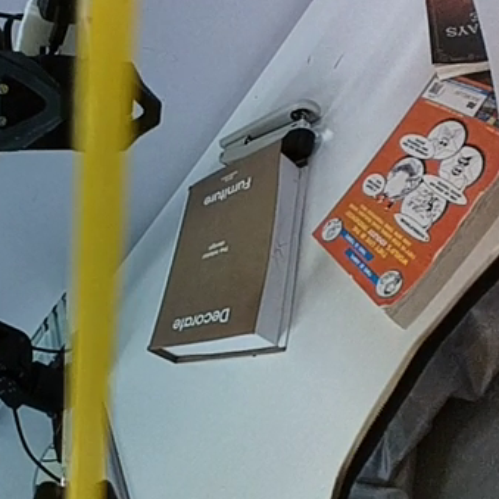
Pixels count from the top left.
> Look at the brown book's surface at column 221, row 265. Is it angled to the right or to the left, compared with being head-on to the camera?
Left
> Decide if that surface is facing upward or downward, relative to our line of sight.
Up
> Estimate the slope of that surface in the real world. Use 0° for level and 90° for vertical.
1°
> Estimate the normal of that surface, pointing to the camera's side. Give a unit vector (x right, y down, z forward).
x=-0.66, y=-0.46, z=-0.59
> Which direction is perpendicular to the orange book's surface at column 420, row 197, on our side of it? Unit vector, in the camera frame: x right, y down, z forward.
x=-0.67, y=-0.48, z=-0.57
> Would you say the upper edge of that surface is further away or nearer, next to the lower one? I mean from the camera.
Further away
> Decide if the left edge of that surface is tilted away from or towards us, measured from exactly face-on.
Away
